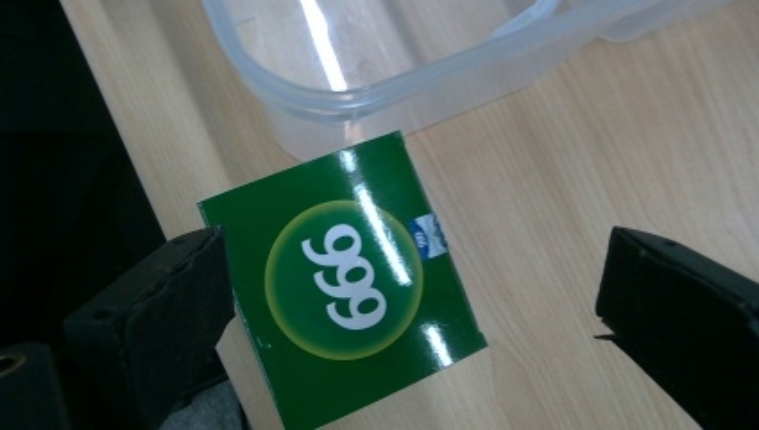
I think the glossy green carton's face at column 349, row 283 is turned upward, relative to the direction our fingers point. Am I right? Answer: yes
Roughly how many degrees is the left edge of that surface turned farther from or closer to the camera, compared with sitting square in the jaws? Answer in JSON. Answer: {"direction": "closer", "degrees": 7}
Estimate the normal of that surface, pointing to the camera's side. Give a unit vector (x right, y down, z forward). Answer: [0.13, -0.10, -0.99]
